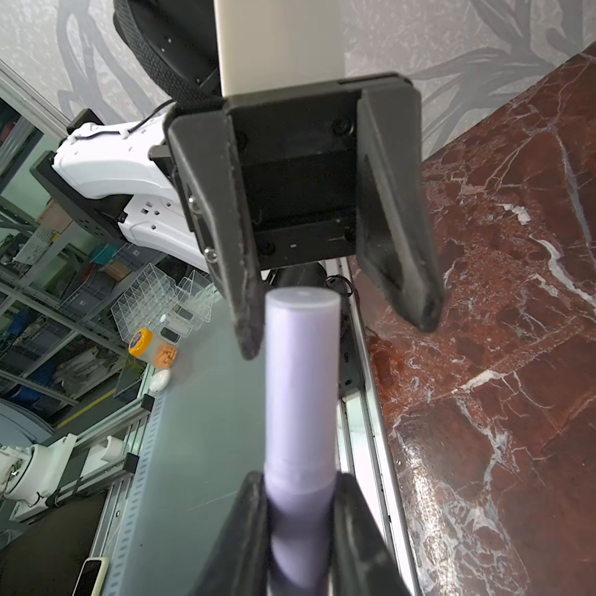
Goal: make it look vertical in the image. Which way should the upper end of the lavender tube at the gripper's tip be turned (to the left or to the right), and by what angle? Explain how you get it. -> Ends: upper 300,287; lower 303,594
Result: 0°
